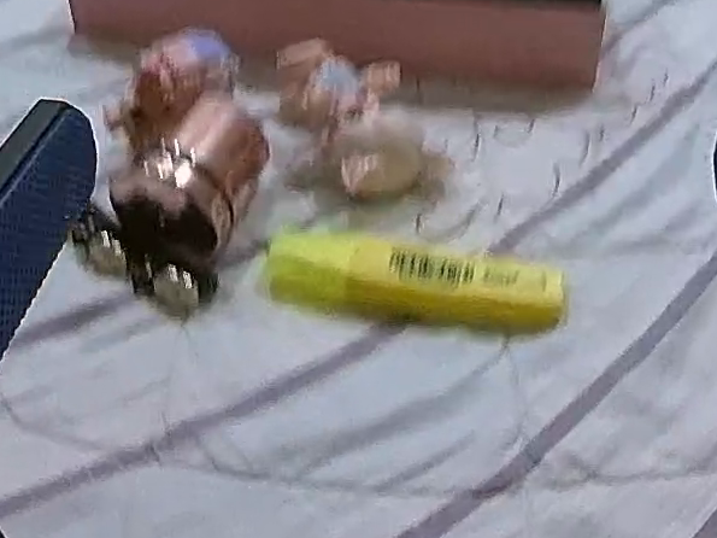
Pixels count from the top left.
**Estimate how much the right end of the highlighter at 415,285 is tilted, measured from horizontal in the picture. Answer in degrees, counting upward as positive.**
-8

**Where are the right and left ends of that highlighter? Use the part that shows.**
566,300 and 266,259

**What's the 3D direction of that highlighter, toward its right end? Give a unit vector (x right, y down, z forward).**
[0.98, 0.16, -0.14]

